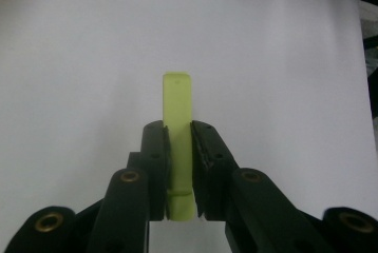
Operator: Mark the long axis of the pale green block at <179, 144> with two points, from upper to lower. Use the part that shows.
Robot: <176, 72> and <182, 220>
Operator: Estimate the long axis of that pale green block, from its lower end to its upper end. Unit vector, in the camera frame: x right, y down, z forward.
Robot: (-0.05, -0.99, 0.16)
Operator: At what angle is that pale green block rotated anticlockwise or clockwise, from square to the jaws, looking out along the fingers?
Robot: 2° anticlockwise
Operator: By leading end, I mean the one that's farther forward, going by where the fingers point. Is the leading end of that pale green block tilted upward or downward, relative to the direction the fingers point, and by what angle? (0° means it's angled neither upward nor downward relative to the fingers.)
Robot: 62° upward
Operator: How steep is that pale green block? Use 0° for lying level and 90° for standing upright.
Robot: 15°
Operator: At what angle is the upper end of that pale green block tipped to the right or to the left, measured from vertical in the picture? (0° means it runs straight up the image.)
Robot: 2° to the left
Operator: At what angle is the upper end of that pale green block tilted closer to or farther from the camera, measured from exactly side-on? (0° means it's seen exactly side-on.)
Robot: 5° farther from the camera
